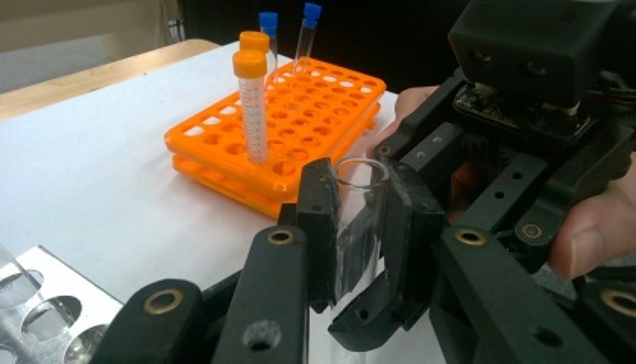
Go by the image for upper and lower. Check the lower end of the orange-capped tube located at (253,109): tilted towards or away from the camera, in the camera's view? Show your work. Ends: lower (257,163); upper (249,50)
Axis, upper to lower (right, down, forward): x=-0.07, y=0.72, z=0.69
Result: Away
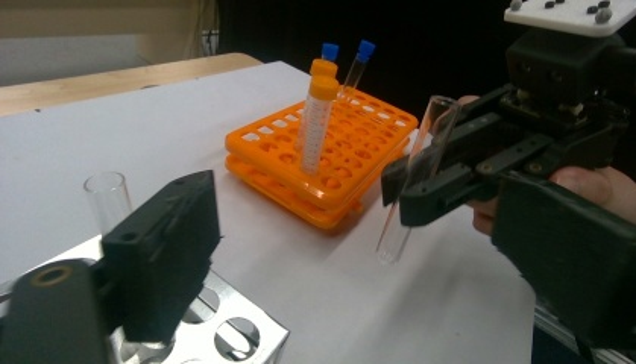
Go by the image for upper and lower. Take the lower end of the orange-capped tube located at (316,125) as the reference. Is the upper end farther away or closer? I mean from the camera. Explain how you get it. Ends: upper (325,76); lower (307,173)
Axis, lower to upper (right, down, forward): x=0.16, y=-0.75, z=-0.64
Result: Closer
